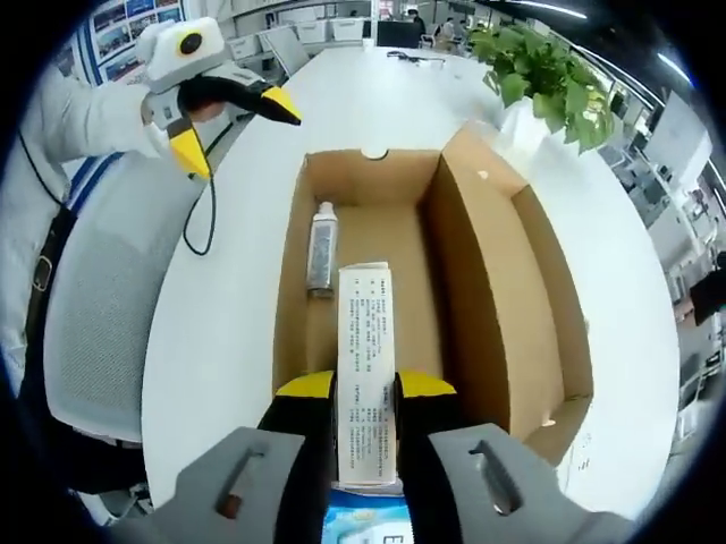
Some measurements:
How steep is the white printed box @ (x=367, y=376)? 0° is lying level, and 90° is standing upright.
3°
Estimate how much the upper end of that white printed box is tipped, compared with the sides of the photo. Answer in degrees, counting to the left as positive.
-1
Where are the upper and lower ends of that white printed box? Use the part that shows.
(x=369, y=263) and (x=366, y=487)
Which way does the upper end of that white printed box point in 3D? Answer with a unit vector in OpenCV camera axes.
(0.02, -0.91, 0.41)
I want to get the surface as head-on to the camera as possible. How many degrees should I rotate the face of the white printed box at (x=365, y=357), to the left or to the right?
turn it 2° left
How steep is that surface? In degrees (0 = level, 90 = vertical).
3°
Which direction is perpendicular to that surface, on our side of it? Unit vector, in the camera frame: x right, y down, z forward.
(0.02, -0.42, -0.91)
